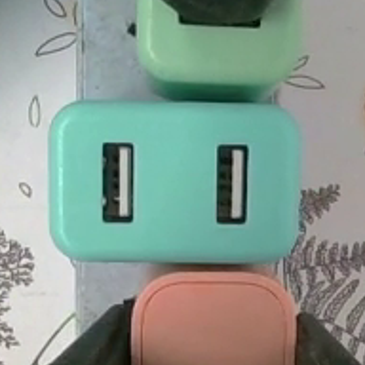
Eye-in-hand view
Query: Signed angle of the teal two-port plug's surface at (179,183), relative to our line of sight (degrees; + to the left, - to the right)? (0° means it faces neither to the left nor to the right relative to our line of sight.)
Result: 0
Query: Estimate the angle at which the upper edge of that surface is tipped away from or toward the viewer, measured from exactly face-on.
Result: toward by 3 deg
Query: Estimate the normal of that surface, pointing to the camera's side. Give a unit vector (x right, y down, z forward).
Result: [0.01, 0.05, -1.00]
